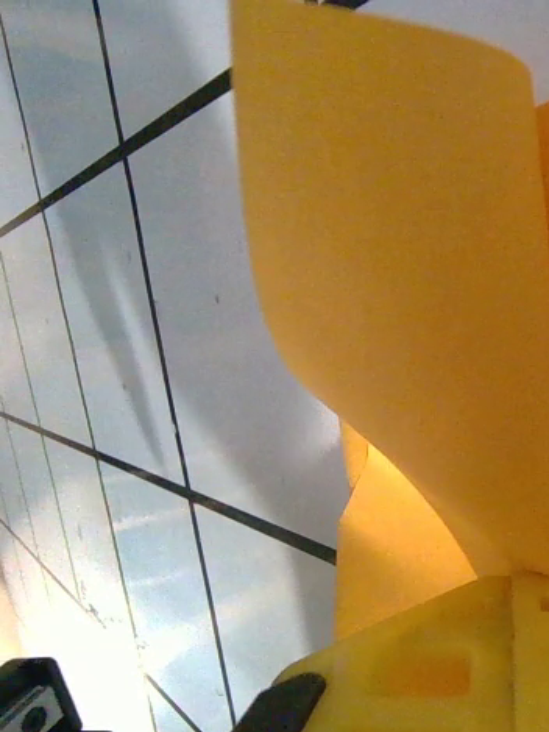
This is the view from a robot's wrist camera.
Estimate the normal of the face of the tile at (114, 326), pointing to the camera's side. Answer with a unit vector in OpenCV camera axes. (-0.88, 0.18, -0.45)
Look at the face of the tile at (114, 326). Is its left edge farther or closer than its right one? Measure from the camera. farther
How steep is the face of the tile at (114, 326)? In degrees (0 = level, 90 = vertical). 0 degrees
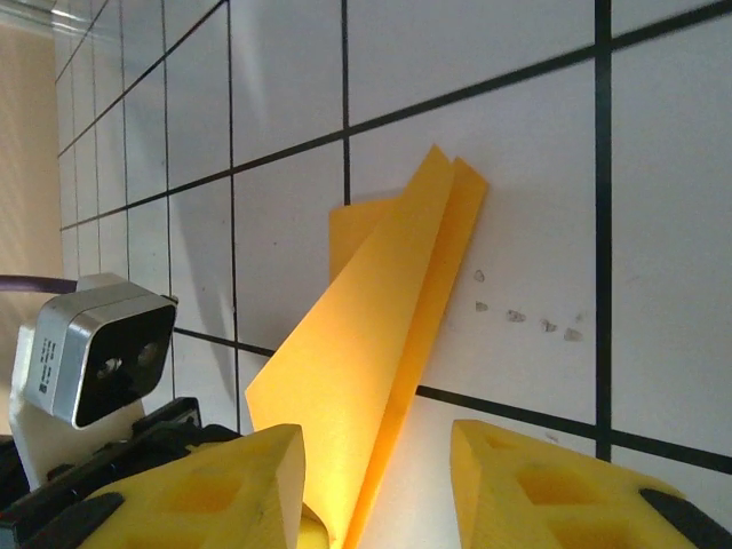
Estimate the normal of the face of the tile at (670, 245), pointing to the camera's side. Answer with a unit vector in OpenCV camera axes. (-0.72, 0.03, -0.69)
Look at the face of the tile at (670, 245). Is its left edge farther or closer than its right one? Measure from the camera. farther
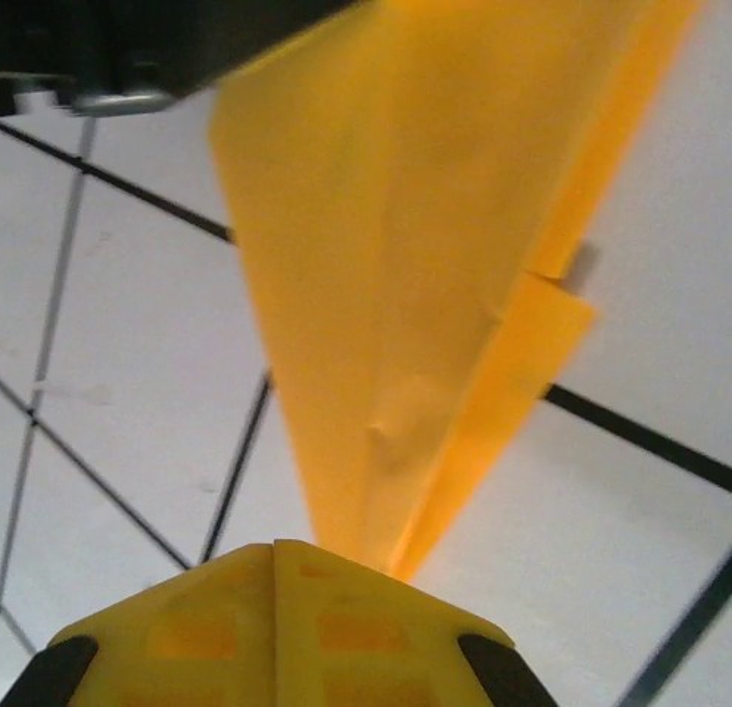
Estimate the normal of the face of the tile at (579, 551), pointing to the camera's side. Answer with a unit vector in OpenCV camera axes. (-0.48, 0.08, -0.88)
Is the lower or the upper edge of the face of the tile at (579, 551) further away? lower
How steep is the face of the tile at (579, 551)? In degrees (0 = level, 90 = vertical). 0 degrees
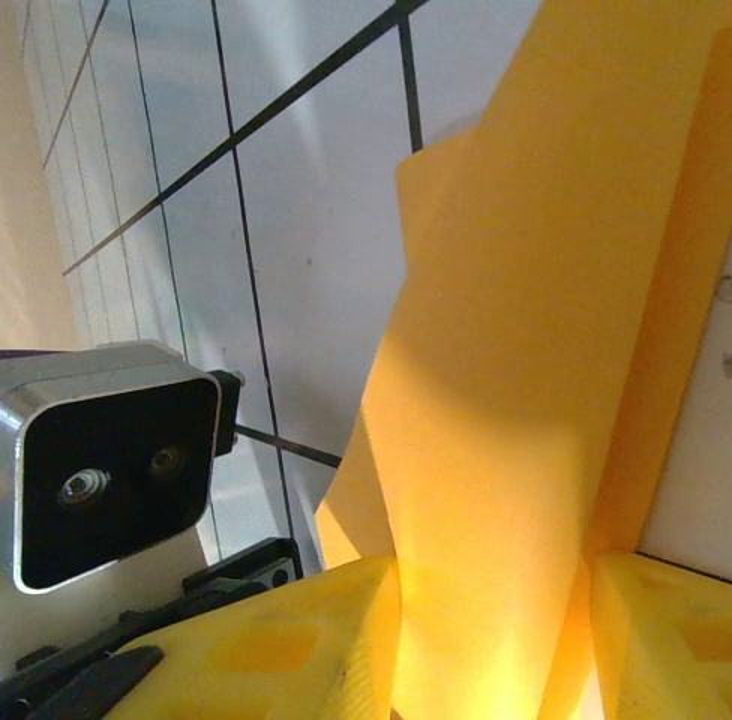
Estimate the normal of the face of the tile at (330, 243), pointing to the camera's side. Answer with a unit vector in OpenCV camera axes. (-0.86, 0.16, -0.48)
